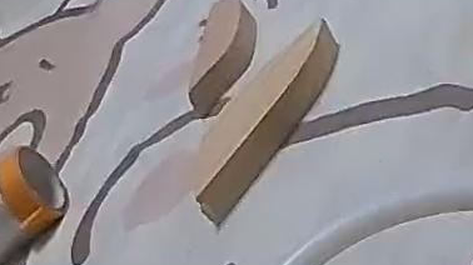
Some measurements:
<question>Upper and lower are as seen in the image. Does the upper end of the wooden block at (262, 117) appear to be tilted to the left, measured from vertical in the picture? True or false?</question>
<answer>false</answer>
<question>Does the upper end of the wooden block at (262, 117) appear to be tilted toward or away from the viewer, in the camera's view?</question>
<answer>away</answer>
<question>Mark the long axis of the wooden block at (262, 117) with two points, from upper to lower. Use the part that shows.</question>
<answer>(331, 26) and (195, 209)</answer>
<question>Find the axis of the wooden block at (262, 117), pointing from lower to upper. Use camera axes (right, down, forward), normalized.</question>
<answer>x=0.56, y=-0.75, z=0.34</answer>
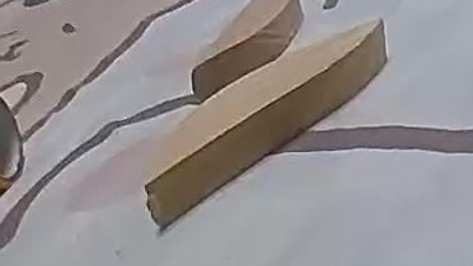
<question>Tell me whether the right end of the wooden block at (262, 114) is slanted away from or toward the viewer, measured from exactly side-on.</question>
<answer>away</answer>
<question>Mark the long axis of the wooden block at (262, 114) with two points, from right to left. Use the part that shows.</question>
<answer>(389, 36) and (142, 202)</answer>
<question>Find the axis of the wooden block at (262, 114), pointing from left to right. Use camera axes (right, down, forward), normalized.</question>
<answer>x=0.79, y=-0.51, z=0.35</answer>
